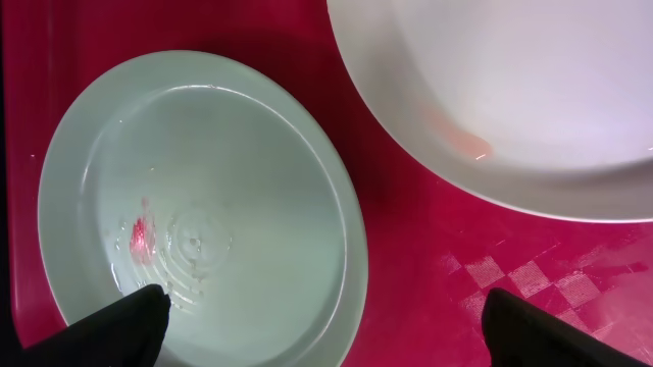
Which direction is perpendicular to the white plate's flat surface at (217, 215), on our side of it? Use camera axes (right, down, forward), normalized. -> x=-0.29, y=0.09, z=-0.95
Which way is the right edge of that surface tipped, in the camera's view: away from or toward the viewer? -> toward
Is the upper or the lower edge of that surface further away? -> lower
